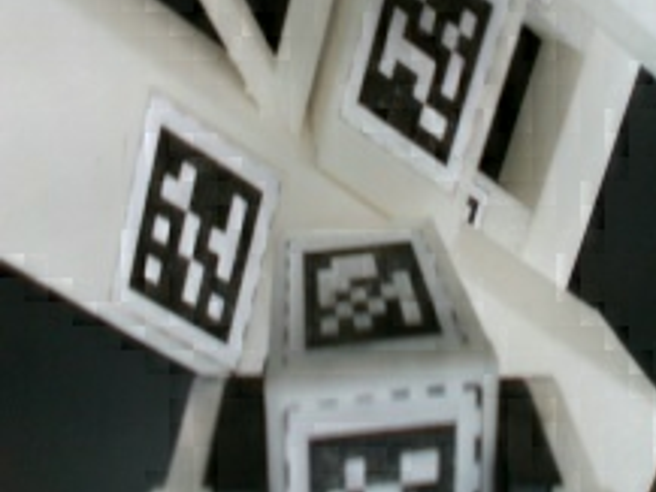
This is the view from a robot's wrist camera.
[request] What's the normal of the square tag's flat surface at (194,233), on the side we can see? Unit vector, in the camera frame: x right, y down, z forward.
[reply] x=0.09, y=0.38, z=-0.92
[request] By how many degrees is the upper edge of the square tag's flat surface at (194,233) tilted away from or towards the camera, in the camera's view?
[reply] 22° towards the camera
